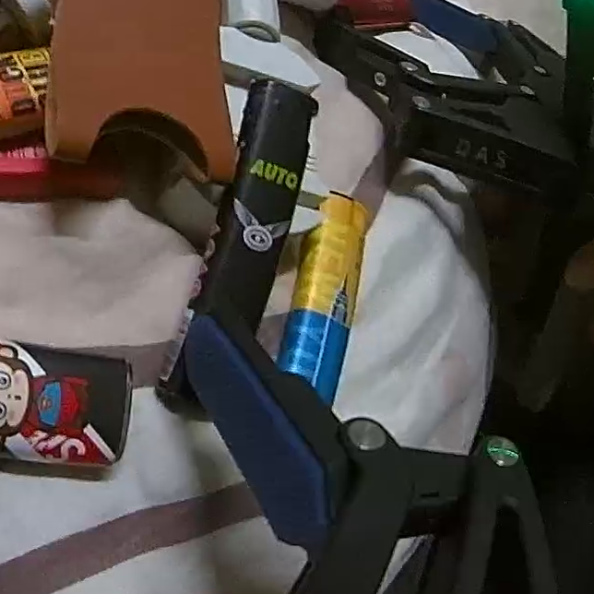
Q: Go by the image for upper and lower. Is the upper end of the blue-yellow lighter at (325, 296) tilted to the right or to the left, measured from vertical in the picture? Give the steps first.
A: Ends: upper (343, 192); lower (298, 397)
Result: Right.
